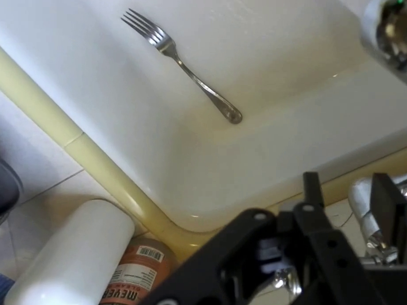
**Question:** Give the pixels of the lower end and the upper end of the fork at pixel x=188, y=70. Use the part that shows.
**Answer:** x=239, y=122 and x=128, y=9

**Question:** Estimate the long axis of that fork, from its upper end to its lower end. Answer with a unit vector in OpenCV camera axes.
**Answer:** [0.71, 0.66, 0.24]

